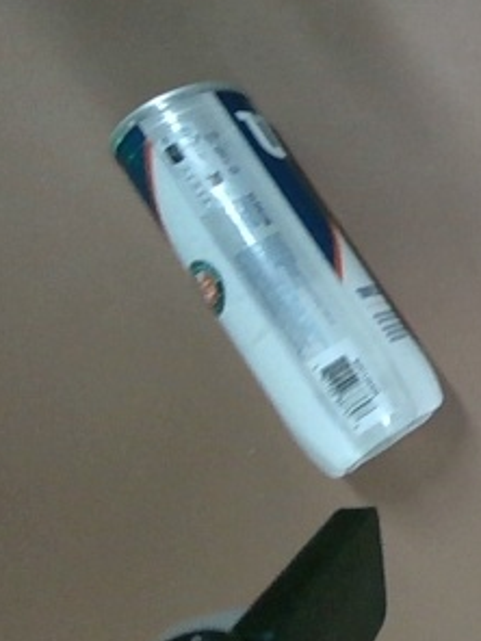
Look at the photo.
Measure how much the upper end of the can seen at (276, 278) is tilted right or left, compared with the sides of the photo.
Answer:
left by 32 degrees
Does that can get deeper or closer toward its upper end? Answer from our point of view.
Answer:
deeper
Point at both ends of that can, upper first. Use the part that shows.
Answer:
(161, 95) and (385, 448)
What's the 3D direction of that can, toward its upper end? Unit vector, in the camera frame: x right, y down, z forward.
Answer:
[-0.48, -0.83, 0.26]
